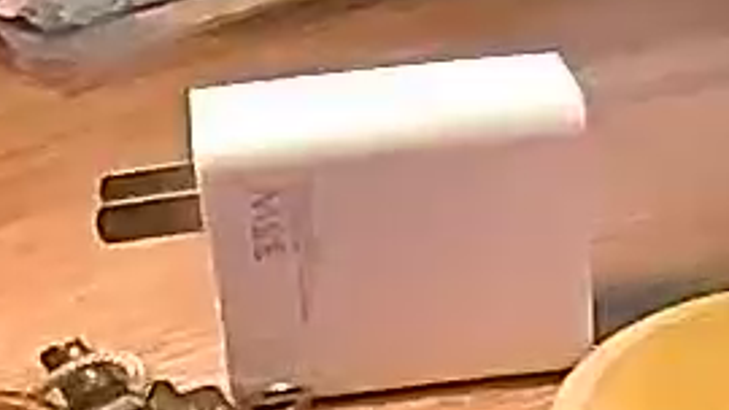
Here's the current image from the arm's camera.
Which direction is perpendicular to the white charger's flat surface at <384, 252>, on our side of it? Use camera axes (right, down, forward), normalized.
[0.10, 0.36, -0.93]

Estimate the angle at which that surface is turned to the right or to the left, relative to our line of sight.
Right by 7 degrees

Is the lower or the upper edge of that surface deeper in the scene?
Lower

